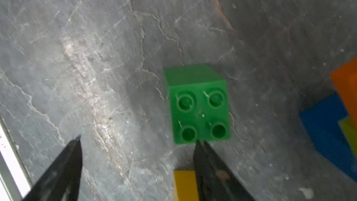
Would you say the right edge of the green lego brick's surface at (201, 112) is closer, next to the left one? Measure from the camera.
Nope.
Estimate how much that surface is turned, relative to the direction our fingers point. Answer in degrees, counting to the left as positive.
4
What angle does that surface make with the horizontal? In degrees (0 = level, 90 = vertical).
7°.
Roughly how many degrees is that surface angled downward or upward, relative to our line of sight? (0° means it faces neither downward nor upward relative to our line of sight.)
Down by 18°.
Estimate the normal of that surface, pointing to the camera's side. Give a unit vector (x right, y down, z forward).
[0.10, 0.27, -0.96]
